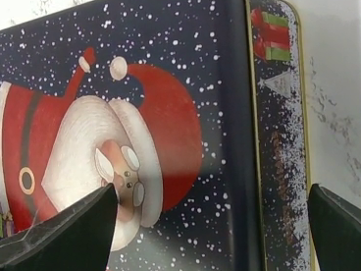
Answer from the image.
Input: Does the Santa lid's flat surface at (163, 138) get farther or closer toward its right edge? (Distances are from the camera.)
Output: Closer.
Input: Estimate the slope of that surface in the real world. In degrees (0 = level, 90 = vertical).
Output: 10°.
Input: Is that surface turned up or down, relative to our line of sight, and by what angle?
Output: Down by 7°.
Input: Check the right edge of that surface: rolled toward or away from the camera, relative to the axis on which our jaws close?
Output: Toward the camera.
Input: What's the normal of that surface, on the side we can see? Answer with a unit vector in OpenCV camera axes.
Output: x=-0.62, y=0.09, z=-0.78
